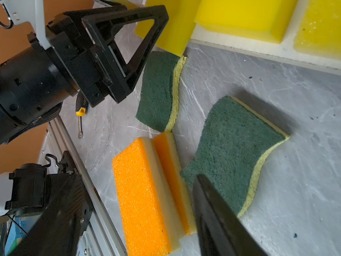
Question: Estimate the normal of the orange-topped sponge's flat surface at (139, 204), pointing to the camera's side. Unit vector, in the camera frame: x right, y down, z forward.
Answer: (-0.66, -0.06, -0.75)

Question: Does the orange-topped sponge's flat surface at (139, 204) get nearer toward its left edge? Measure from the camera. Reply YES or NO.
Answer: NO

